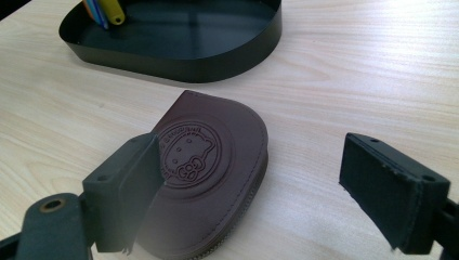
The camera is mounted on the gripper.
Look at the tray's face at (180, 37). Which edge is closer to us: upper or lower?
Lower

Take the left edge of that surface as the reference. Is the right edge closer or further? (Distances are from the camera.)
Closer

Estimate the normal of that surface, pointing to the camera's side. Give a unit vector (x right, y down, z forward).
[-0.21, -0.55, -0.81]

